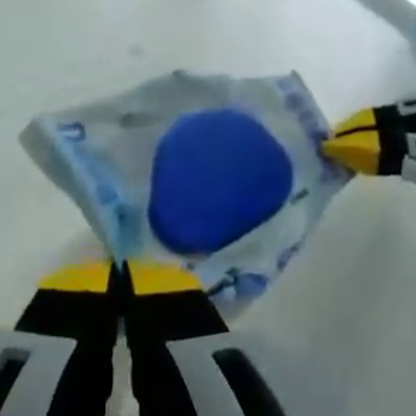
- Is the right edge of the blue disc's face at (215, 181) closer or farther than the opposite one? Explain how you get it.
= Normal (right, down, forward): [0.59, -0.14, -0.79]
Result: Farther.
